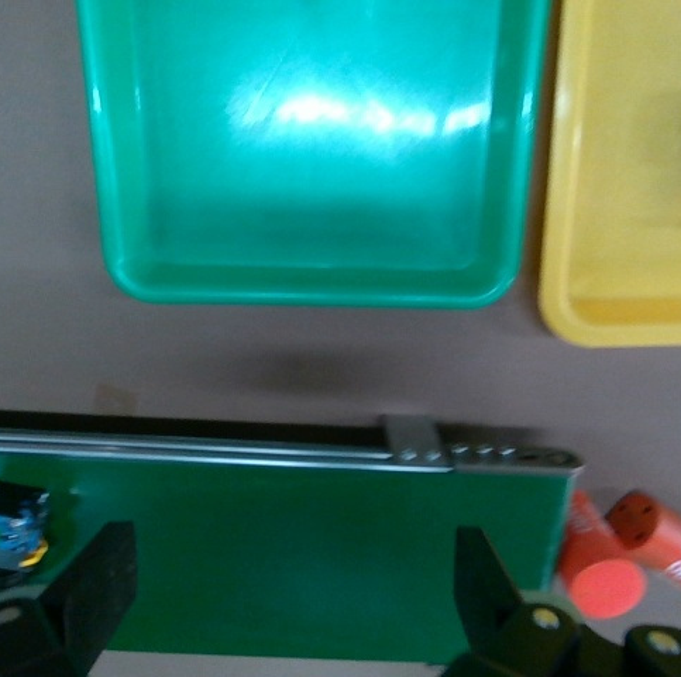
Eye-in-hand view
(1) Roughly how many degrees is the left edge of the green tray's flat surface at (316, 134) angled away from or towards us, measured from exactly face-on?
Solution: 3° away from us
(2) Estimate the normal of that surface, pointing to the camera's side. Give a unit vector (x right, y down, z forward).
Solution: x=-0.01, y=0.30, z=-0.95
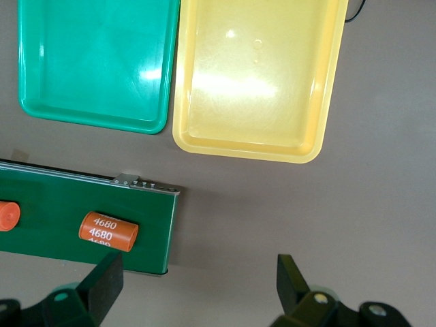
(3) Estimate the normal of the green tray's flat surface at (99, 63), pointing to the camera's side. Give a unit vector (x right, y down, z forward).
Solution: x=0.01, y=0.19, z=-0.98
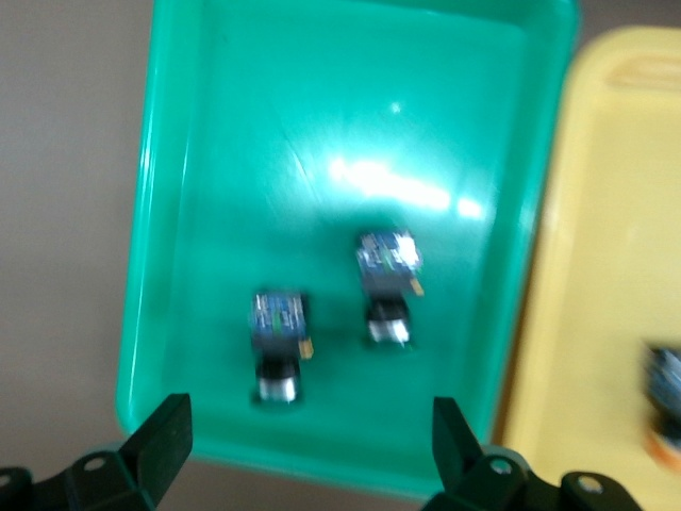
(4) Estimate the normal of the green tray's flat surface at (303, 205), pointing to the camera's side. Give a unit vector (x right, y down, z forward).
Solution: x=-0.06, y=0.11, z=-0.99
